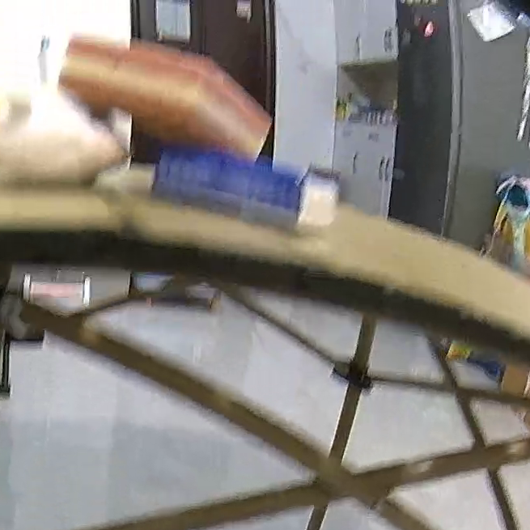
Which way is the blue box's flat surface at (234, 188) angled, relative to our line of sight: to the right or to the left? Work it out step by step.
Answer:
Normal (right, down, forward): x=-0.37, y=0.05, z=-0.93
Result: left
